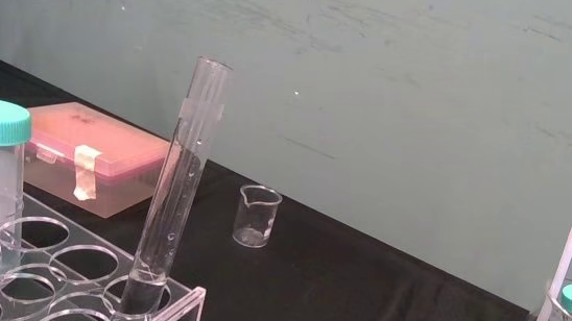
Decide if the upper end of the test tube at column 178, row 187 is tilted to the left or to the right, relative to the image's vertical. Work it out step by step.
Ends: upper column 219, row 63; lower column 136, row 315
Result: Right
